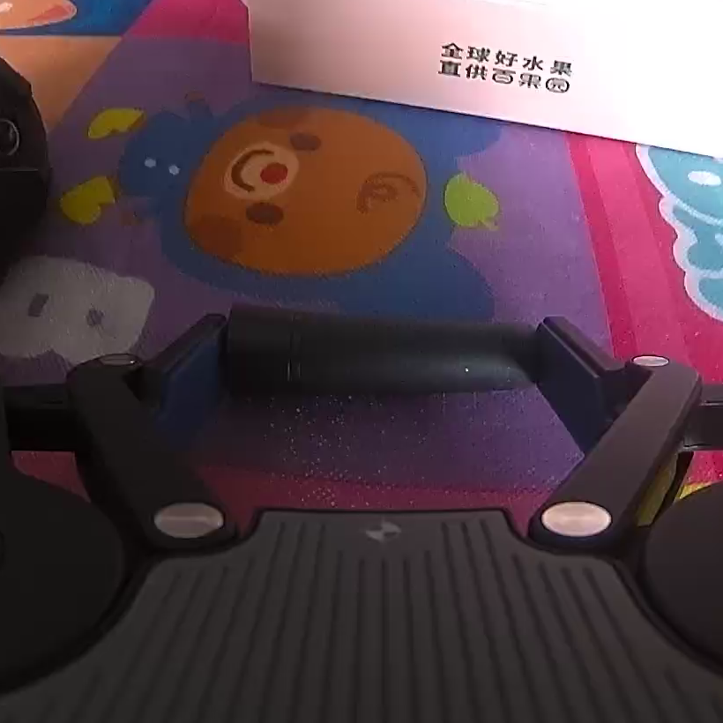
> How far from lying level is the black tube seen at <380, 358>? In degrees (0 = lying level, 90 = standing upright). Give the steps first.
Ends: right <537, 358>; left <223, 350>
Axis, left to right (right, down, forward): x=0.99, y=0.03, z=0.10
Up: x=0.02, y=-0.55, z=-0.84
Result: 4°.
